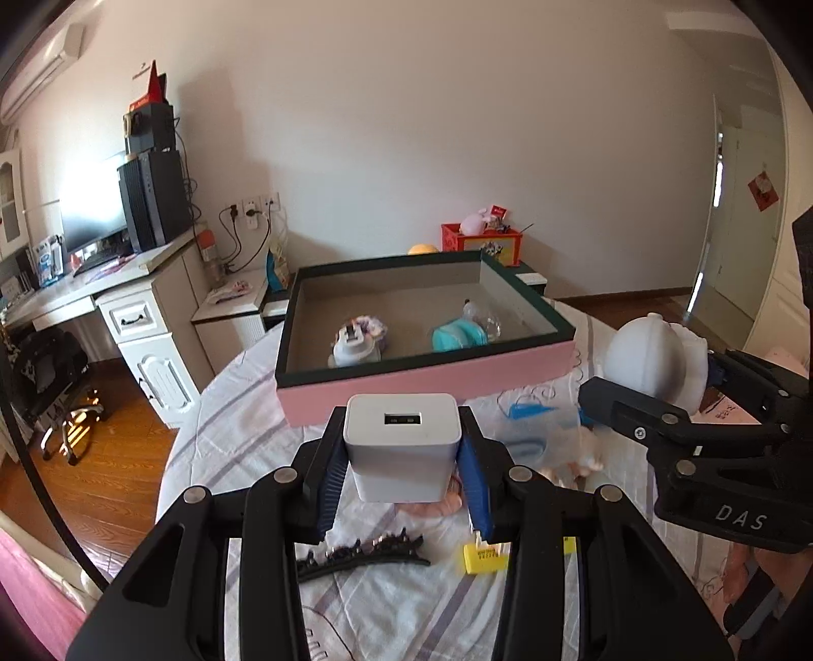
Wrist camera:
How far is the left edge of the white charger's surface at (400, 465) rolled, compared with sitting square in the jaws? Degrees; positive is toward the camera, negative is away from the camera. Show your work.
Normal (right, down, forward): [-0.01, 0.62, -0.78]
Line between the fingertips: [1.00, 0.01, 0.04]
Result: -2

